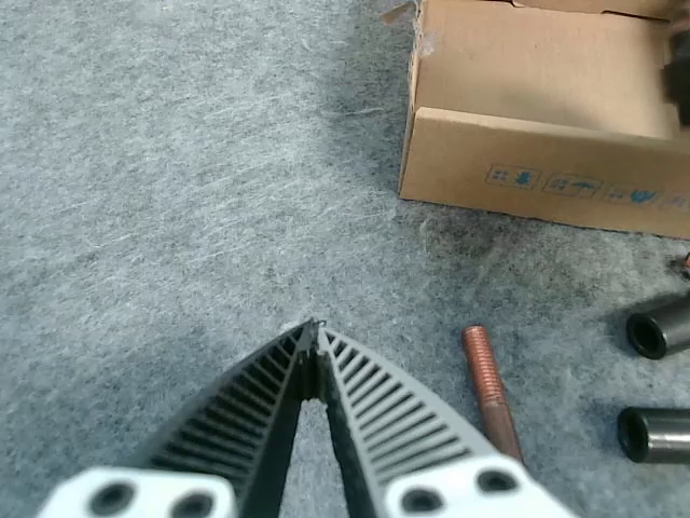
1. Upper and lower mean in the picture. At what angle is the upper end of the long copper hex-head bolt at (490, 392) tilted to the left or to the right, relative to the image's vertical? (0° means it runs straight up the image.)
16° left
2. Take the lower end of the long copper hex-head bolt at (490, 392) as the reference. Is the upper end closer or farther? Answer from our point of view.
farther
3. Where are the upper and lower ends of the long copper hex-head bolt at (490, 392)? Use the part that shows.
(471, 326) and (510, 464)
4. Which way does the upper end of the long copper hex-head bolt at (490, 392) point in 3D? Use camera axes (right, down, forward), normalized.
[-0.12, -0.83, 0.54]
